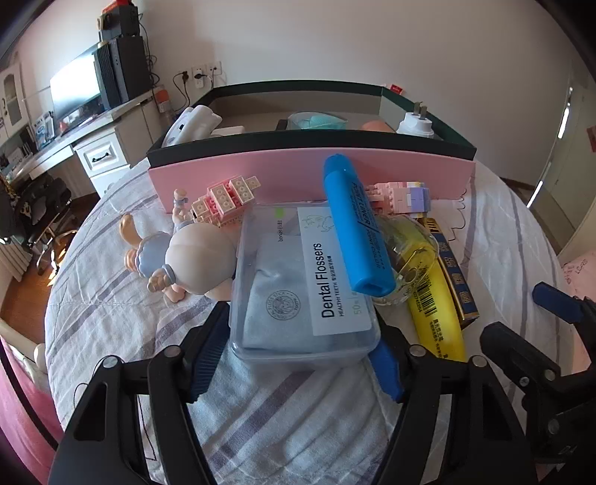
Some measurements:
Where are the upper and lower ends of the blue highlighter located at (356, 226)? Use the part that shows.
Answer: (332, 155) and (376, 298)
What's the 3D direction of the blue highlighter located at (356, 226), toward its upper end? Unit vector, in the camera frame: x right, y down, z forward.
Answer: x=-0.06, y=-0.77, z=0.63
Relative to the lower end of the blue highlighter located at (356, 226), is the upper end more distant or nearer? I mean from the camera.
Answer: More distant
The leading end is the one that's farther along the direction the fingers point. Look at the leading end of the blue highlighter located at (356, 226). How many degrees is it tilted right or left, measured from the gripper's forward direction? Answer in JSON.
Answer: {"direction": "left", "degrees": 3}
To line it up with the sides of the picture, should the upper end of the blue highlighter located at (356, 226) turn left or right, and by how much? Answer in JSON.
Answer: {"turn": "right", "degrees": 17}
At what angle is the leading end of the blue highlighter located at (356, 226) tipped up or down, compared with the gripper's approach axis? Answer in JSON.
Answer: {"direction": "up", "degrees": 36}
